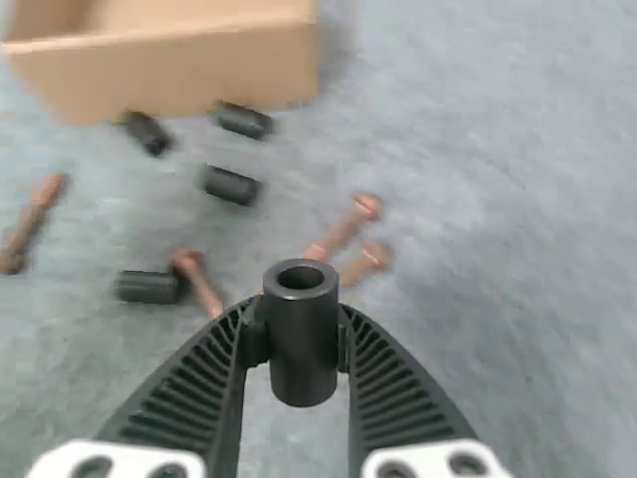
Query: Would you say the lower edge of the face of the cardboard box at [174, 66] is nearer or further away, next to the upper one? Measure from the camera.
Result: Further away.
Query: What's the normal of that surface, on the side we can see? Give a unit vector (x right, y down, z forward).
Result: x=0.09, y=0.90, z=-0.43
